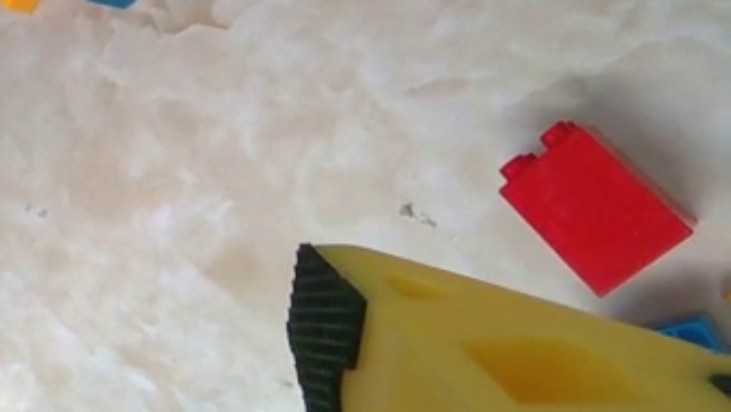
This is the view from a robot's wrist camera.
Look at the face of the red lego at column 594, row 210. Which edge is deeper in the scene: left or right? left
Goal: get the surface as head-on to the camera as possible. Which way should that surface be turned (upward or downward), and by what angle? turn it up by 5°
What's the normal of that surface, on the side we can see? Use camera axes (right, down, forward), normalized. (-0.36, 0.08, -0.93)
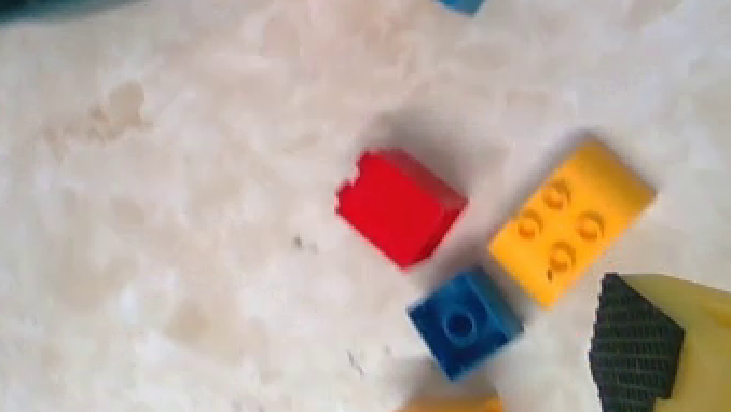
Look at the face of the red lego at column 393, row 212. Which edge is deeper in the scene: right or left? left
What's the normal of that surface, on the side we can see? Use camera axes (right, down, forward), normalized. (-0.41, 0.09, -0.91)
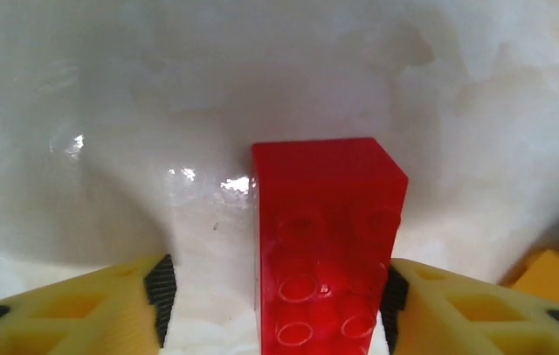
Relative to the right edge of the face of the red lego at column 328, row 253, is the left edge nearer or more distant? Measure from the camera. nearer
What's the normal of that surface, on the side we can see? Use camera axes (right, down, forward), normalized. (0.14, 0.49, -0.86)
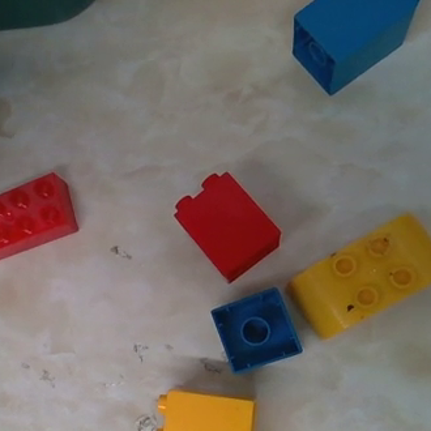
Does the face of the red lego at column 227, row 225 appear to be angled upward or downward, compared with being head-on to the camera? up
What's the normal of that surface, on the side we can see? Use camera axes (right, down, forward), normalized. (-0.13, -0.24, -0.96)
